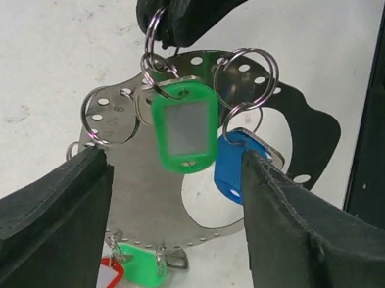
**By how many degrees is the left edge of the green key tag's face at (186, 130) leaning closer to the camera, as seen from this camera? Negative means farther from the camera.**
4

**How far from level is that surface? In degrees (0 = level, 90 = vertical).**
59 degrees

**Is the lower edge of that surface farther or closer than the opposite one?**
farther

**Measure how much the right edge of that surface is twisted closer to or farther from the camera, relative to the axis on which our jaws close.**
4 degrees farther

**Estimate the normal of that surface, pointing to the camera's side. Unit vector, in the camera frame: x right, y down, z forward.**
[0.07, 0.42, -0.90]

